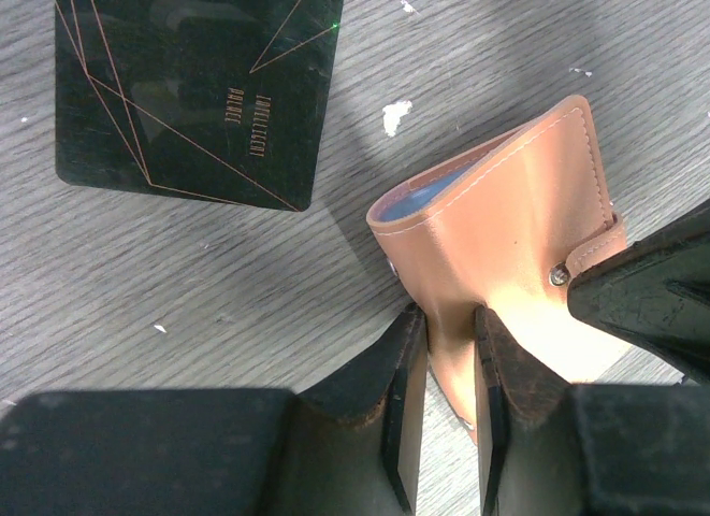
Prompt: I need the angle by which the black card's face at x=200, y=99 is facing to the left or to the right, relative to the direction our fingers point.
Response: 29° right

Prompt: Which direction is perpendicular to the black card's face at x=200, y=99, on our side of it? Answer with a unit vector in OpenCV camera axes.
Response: [0.27, 0.34, -0.90]

